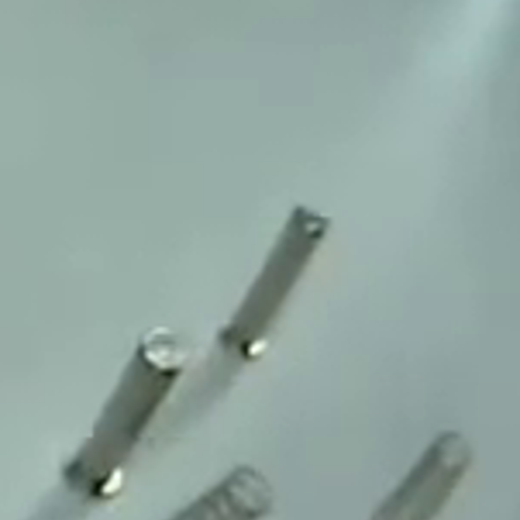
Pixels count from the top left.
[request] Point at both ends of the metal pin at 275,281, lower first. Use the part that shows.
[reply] 235,350 and 312,212
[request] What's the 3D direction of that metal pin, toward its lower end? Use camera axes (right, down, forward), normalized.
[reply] (-0.39, 0.70, 0.60)
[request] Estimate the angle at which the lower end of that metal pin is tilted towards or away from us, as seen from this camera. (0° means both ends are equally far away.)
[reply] 38° away from us.
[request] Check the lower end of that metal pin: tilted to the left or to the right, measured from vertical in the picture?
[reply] To the left.
